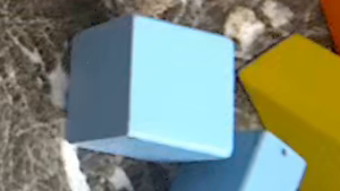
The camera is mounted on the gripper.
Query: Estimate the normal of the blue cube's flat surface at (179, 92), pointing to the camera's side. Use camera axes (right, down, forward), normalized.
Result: [0.58, -0.12, -0.81]
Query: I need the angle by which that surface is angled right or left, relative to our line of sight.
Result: right by 36 degrees
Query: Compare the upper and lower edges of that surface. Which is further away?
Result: upper
